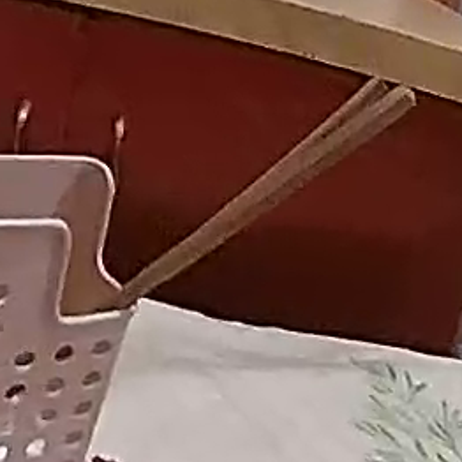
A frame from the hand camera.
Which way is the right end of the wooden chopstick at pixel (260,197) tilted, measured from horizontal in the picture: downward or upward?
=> up
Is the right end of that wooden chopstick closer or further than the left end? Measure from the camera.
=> closer
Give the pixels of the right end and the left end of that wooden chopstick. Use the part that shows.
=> (406,81) and (108,309)
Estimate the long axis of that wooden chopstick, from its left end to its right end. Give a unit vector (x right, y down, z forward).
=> (0.79, -0.56, -0.25)
